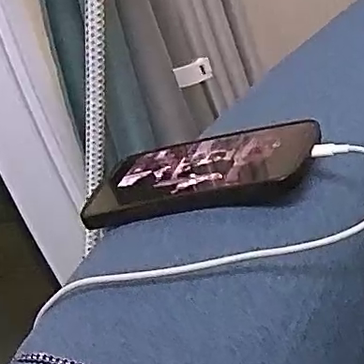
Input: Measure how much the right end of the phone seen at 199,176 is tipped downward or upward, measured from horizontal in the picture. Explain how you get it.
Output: Ends: right 322,149; left 79,209
Result: up by 14°
